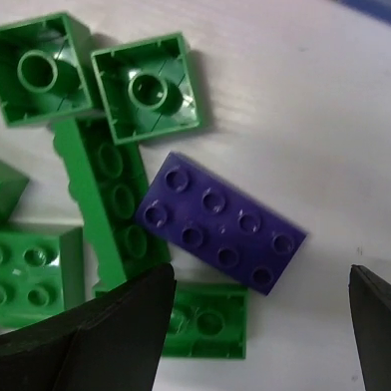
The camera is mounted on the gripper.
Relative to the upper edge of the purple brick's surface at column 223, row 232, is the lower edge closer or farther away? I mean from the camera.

farther away

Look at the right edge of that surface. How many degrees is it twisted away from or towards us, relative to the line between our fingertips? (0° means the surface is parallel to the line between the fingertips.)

4° away from us

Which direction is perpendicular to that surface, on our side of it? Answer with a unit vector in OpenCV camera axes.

(-0.14, 0.14, -0.98)

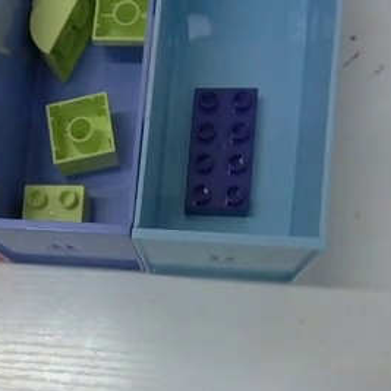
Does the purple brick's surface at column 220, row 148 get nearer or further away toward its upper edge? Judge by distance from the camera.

further away

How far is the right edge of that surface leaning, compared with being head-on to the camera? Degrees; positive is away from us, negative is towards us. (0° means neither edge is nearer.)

3

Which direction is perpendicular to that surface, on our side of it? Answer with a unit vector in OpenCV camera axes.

(0.01, -0.30, -0.95)

